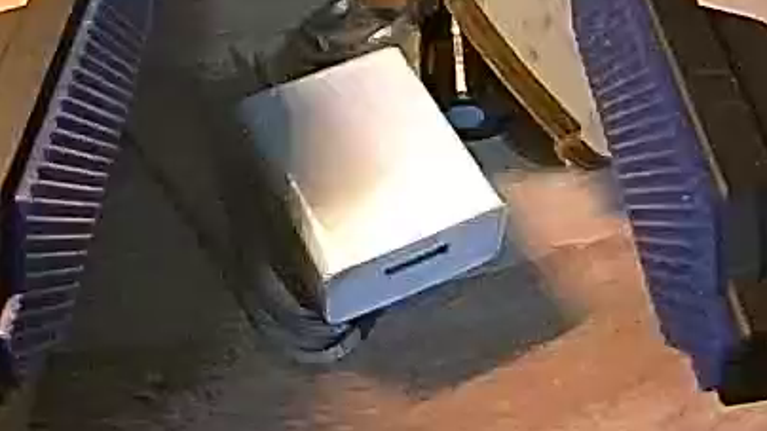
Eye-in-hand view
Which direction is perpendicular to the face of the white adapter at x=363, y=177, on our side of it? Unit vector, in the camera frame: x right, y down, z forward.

x=0.03, y=-0.48, z=-0.88

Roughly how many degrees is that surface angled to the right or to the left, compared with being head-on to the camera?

1° right

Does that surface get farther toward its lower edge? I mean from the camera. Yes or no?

no

